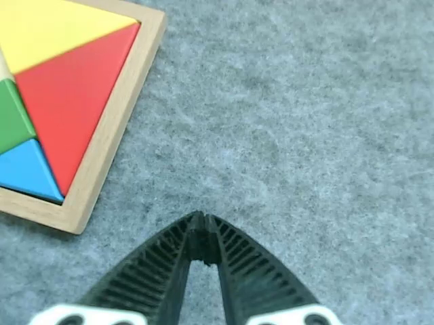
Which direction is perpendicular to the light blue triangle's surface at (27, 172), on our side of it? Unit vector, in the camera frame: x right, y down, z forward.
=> [0.00, -0.22, -0.98]
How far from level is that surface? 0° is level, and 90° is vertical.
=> 1°
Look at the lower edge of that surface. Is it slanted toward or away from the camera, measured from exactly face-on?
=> toward the camera
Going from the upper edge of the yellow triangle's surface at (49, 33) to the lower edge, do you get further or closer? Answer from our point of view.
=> closer
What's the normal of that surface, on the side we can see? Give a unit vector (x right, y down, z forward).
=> [0.02, -0.24, -0.97]
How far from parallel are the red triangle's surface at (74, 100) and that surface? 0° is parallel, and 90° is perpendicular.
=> 1°
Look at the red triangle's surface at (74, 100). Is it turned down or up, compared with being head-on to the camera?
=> up
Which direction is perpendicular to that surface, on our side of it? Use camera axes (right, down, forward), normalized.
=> [0.03, -0.22, -0.97]
